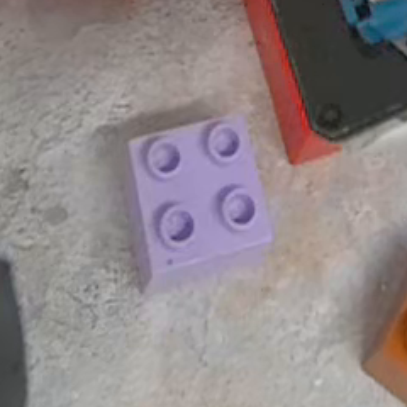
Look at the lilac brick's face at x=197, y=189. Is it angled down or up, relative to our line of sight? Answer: Up.
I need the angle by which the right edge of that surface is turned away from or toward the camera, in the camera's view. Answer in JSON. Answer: {"direction": "away", "degrees": 7}
